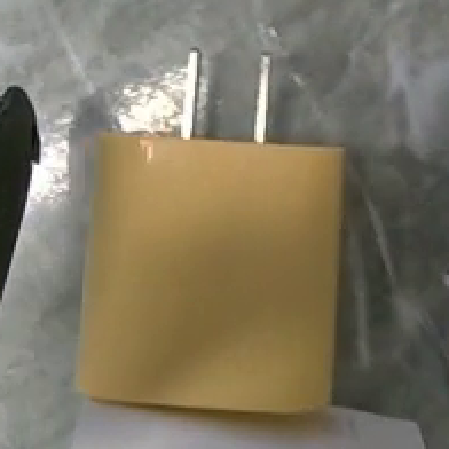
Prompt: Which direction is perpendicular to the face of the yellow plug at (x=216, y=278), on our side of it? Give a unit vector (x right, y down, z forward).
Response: x=-0.09, y=0.11, z=-0.99

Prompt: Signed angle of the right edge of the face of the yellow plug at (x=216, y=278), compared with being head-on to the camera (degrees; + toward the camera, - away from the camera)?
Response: 6

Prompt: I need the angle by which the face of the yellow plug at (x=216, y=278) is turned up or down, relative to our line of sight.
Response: Down by 10°.

